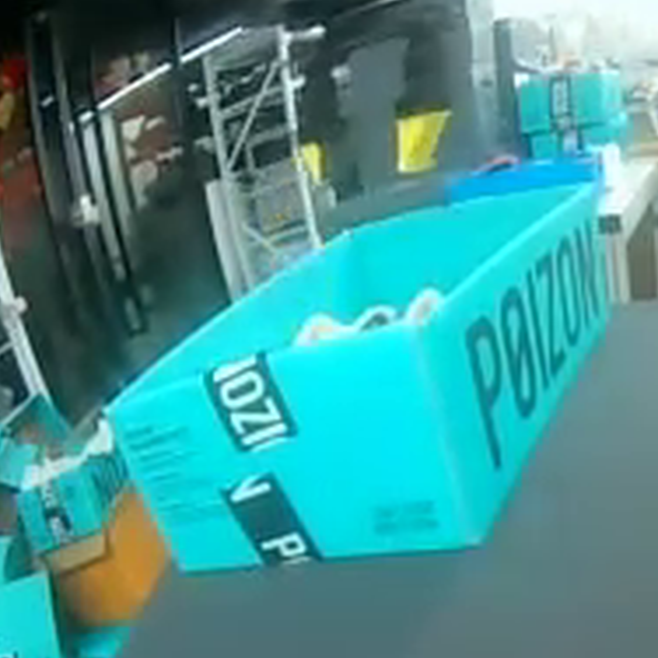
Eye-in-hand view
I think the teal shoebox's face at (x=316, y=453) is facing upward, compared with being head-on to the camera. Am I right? No
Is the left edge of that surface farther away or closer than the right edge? Farther away
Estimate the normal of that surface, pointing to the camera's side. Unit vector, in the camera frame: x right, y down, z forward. x=-0.46, y=0.37, z=-0.80
